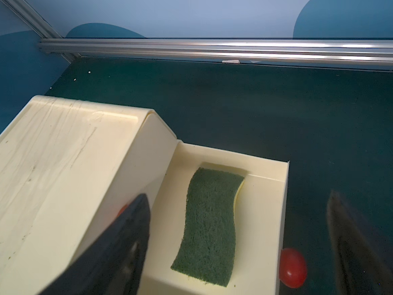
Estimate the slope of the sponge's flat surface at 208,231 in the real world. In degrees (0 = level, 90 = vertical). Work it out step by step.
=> Normal (right, down, forward): [-0.35, -0.41, -0.84]
Up: [-0.38, -0.43, -0.82]
Result: 2°
